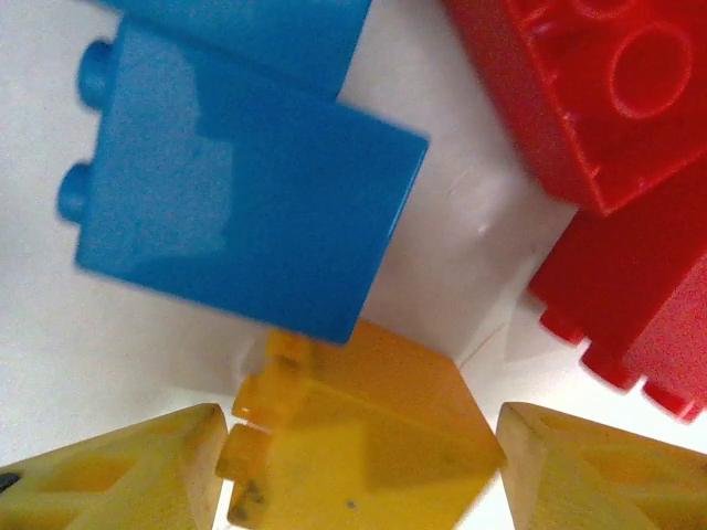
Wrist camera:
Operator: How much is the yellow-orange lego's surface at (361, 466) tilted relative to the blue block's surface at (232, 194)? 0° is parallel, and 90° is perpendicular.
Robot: 5°
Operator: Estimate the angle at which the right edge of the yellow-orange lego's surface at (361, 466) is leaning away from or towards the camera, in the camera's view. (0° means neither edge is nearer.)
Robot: away by 4°
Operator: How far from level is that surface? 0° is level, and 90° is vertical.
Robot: 5°
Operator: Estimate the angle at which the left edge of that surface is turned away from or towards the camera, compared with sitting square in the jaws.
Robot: towards by 3°
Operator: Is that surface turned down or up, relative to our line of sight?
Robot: down
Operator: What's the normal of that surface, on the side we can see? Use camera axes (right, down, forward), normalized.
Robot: [0.04, 0.26, -0.96]
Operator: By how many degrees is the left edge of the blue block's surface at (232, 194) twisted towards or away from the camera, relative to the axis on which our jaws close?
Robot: towards by 6°
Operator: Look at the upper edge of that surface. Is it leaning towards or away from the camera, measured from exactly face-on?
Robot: towards
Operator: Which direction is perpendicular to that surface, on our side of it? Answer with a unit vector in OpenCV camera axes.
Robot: [0.09, 0.34, -0.94]
